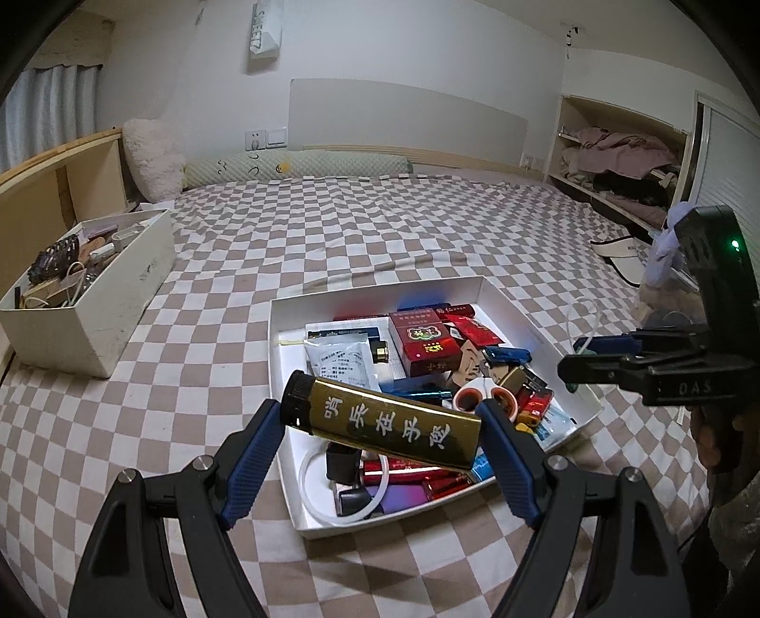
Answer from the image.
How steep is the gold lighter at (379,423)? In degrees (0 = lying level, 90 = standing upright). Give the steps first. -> Ends: right (478,446); left (283,393)
Axis, left to right (right, down, forward): (0.96, 0.21, -0.20)
Up: (0.08, -0.78, -0.62)
Result: 2 deg
